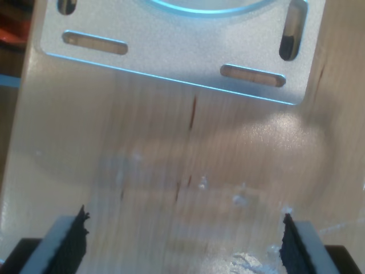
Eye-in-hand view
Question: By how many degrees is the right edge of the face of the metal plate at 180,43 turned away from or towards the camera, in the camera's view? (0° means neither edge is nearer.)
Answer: 0 degrees.

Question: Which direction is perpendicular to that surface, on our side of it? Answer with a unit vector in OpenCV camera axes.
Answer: x=0.01, y=0.11, z=-0.99

